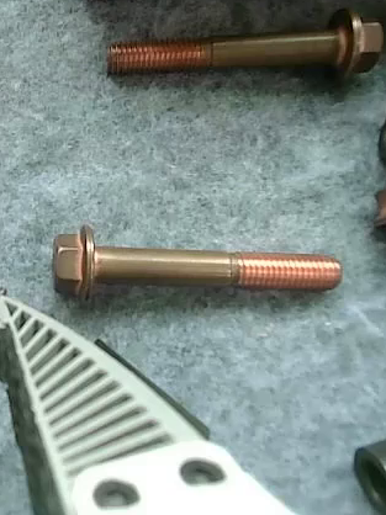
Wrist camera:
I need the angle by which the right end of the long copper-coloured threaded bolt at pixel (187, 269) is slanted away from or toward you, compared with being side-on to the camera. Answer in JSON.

{"direction": "away", "degrees": 20}

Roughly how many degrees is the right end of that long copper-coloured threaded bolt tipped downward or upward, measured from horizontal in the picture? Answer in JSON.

{"direction": "down", "degrees": 2}

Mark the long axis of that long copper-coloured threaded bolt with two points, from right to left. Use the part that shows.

(341, 274) and (53, 264)

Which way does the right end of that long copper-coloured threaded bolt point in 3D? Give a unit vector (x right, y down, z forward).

x=0.94, y=0.03, z=0.34

